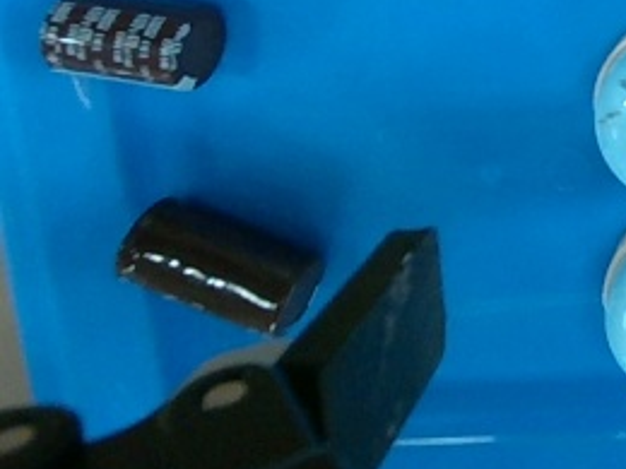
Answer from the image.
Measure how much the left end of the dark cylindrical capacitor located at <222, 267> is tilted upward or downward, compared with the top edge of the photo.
Upward by 23 degrees
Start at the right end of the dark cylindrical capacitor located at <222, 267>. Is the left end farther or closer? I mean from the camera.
Farther
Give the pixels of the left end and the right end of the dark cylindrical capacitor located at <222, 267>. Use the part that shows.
<131, 228> and <307, 304>
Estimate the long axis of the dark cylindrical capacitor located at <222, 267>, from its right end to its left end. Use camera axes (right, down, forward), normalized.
(-0.86, -0.44, 0.27)
